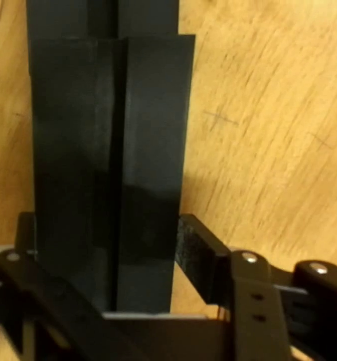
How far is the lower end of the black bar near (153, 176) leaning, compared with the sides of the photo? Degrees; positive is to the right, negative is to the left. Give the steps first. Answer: Ends: lower (142, 314); upper (164, 35)
Result: -4
